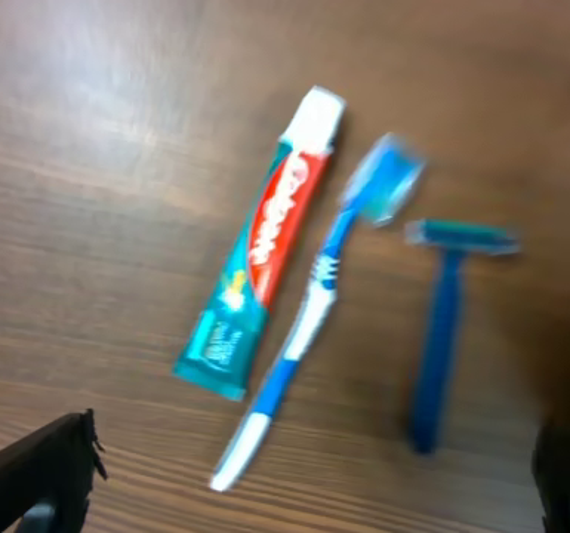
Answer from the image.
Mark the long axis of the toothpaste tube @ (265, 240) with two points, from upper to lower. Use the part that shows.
(326, 90) and (205, 390)
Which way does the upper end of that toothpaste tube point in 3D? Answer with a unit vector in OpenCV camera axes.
x=0.37, y=-0.89, z=-0.27
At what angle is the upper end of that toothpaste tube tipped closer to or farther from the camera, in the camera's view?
15 degrees closer to the camera
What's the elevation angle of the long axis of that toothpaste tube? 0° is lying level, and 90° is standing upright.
5 degrees
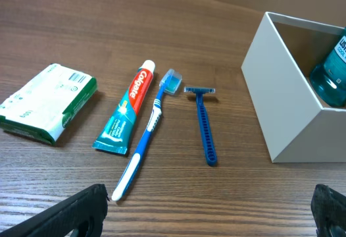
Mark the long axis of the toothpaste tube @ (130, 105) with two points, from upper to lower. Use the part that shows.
(152, 61) and (107, 152)
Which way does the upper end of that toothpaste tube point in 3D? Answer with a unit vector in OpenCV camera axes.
x=0.26, y=-0.80, z=0.54
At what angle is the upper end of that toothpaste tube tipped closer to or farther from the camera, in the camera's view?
33 degrees farther from the camera
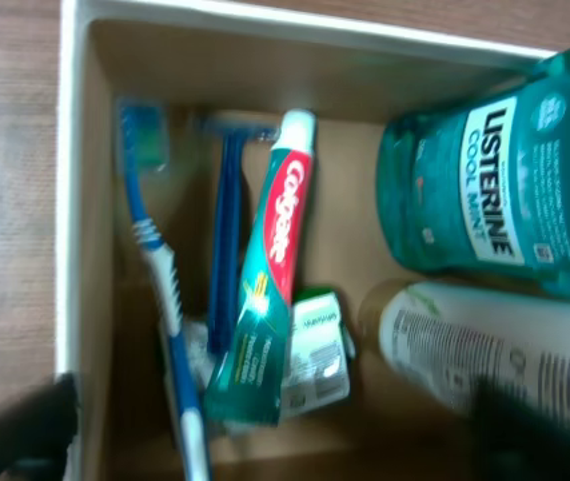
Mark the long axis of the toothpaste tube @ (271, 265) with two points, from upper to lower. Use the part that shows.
(299, 110) and (243, 425)
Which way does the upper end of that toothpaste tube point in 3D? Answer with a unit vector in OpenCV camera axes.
x=0.17, y=-0.96, z=0.20
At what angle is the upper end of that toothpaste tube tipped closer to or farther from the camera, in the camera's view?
9 degrees farther from the camera
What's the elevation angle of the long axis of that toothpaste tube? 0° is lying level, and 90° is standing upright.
10 degrees
